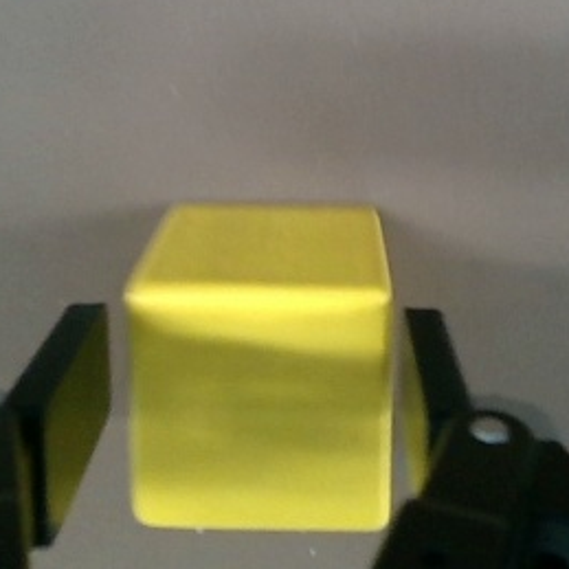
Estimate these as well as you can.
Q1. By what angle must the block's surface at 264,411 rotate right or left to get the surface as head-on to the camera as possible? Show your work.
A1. Normal (right, down, forward): x=-0.03, y=0.40, z=-0.91
Result: turn it right by 3°

